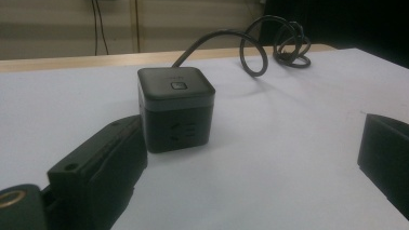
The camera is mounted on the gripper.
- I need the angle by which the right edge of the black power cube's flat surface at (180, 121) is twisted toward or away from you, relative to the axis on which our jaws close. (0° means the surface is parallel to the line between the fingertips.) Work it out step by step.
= Normal (right, down, forward): x=0.30, y=0.56, z=-0.77
Line between the fingertips: x=0.99, y=0.00, z=-0.11
Result: 22 deg away.
